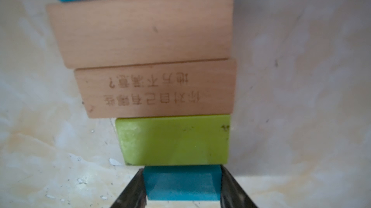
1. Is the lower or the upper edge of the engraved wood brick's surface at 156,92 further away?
the lower edge
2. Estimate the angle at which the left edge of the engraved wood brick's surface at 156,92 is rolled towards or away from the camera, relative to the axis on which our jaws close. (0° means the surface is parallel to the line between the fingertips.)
away from the camera by 2 degrees
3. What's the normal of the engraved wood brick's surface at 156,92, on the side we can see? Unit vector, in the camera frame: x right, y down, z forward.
[-0.03, 0.37, -0.93]
